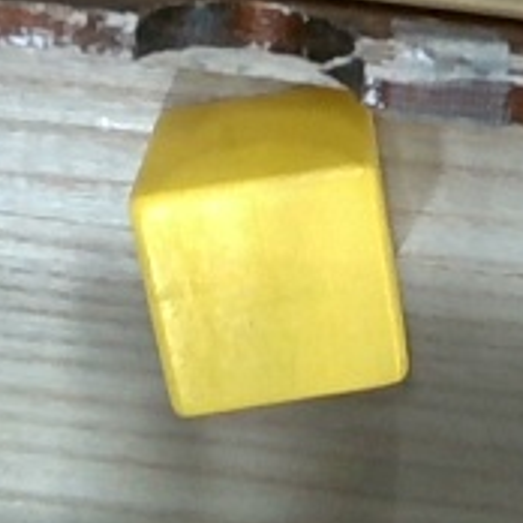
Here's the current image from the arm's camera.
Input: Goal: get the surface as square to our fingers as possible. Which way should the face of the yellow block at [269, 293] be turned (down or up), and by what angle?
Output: Turn it up by 5°.
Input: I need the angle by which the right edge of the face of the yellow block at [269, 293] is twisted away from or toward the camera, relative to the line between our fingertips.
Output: Away by 1°.
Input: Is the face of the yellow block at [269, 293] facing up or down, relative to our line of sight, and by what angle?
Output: Down by 30°.
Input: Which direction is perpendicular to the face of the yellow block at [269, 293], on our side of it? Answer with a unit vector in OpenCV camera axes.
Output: x=-0.06, y=0.47, z=-0.88
